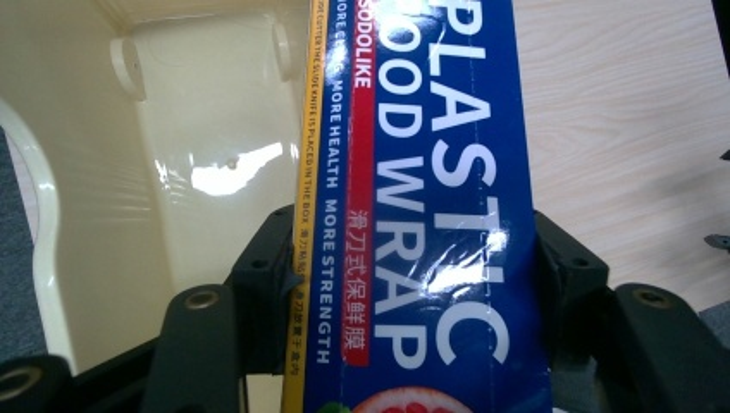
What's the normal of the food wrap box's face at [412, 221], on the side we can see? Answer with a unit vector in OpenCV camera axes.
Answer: (0.04, -0.28, -0.96)
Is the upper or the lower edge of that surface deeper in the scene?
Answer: The upper edge.
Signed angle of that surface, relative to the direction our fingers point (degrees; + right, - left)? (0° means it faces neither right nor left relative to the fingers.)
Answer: 3
